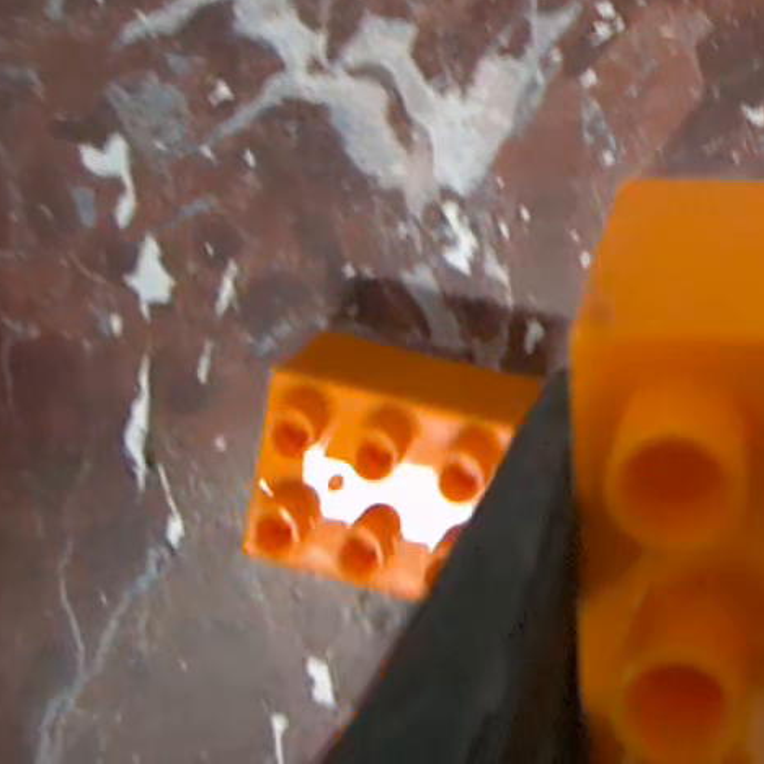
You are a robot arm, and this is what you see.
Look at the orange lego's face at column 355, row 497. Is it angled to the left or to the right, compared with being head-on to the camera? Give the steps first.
Normal (right, down, forward): x=-0.41, y=0.32, z=-0.85
Result: left

